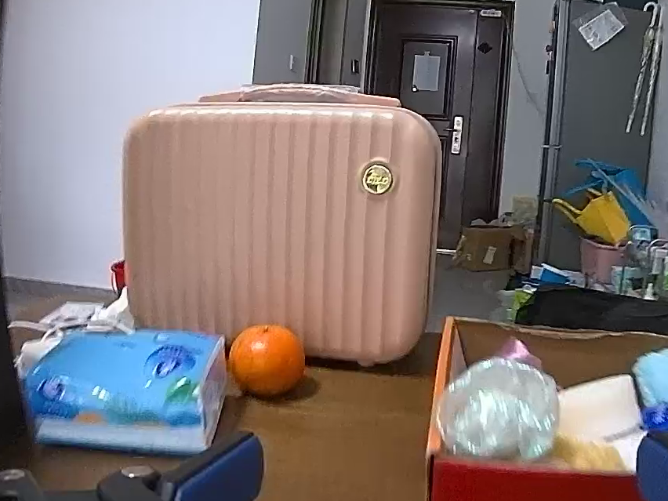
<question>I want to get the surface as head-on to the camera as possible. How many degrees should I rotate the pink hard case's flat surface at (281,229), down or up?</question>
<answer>Turn it up by 9 deg</answer>
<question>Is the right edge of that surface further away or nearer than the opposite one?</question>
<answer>Nearer</answer>
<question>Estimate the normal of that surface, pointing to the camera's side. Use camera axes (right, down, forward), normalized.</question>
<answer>x=-0.22, y=0.18, z=-0.96</answer>
